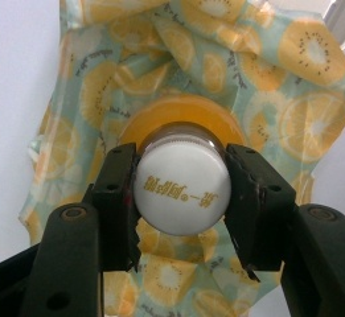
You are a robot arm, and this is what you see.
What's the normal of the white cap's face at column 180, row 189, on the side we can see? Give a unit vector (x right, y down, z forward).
(0.01, 0.23, -0.97)
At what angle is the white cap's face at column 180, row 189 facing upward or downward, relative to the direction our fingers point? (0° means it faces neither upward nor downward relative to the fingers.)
4° up
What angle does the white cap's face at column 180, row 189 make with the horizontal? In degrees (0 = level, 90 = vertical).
6°
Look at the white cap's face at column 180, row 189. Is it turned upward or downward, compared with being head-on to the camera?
down
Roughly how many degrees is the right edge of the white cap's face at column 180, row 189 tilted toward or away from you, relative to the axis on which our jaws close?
3° toward
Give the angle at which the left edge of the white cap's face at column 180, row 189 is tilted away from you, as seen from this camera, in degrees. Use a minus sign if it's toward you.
-2
